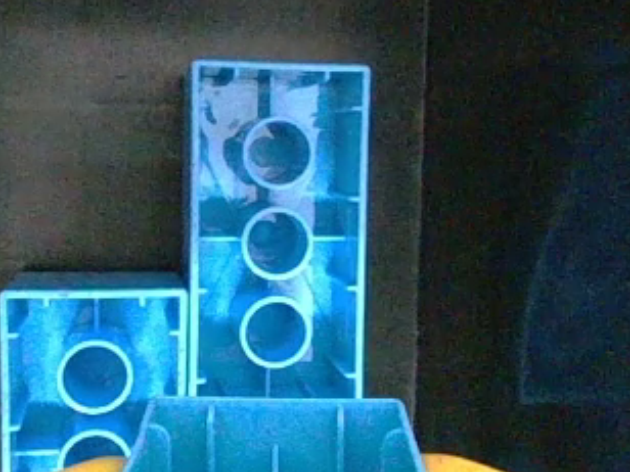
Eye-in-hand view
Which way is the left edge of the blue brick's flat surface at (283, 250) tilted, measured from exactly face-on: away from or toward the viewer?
toward
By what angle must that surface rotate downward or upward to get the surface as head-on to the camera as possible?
turn it 7 deg up
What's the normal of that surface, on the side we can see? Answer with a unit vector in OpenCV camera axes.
[0.22, 0.10, -0.97]
